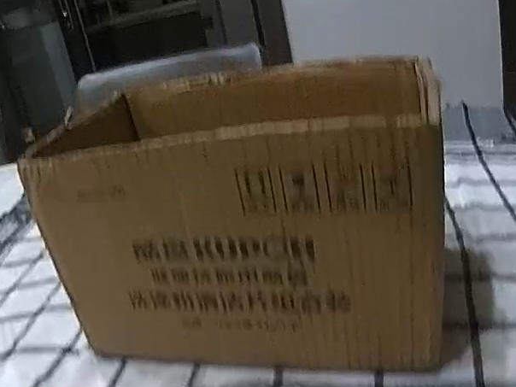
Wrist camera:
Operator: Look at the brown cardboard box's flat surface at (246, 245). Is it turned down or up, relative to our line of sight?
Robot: down
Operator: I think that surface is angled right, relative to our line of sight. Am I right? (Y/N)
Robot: N
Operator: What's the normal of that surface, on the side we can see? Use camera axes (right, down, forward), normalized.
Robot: x=-0.25, y=0.46, z=-0.85
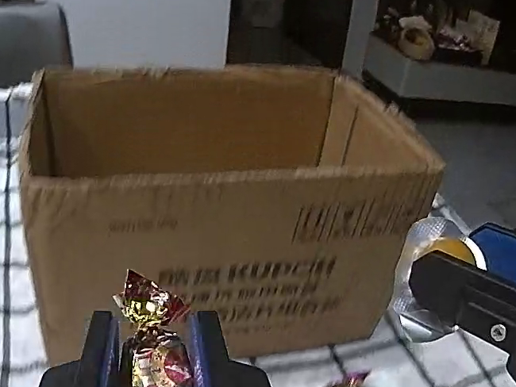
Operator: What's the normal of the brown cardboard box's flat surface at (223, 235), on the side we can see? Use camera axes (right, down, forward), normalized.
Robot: x=0.29, y=0.58, z=-0.76
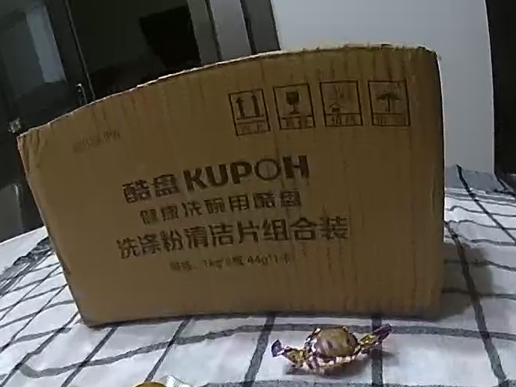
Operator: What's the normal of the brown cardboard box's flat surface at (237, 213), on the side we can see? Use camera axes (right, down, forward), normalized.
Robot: x=-0.27, y=0.27, z=-0.92
